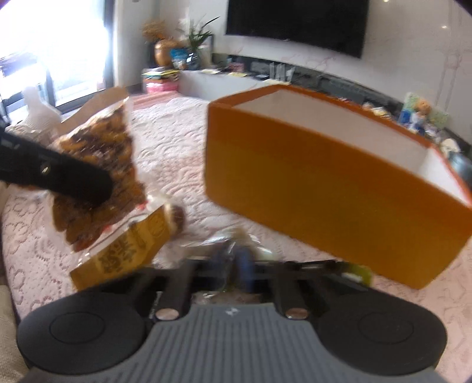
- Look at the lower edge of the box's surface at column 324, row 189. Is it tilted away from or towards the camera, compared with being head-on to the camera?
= away from the camera
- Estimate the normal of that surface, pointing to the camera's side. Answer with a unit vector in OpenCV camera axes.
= (-0.48, 0.53, -0.70)
